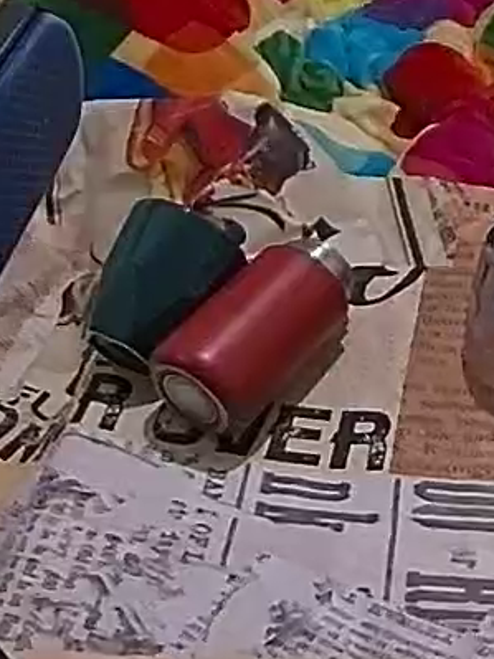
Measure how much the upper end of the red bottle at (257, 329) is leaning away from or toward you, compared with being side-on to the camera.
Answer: 33 degrees away
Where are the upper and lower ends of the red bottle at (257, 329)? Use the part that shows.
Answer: (340, 244) and (174, 412)
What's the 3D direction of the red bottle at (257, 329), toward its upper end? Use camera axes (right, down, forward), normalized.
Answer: (0.58, -0.62, 0.53)
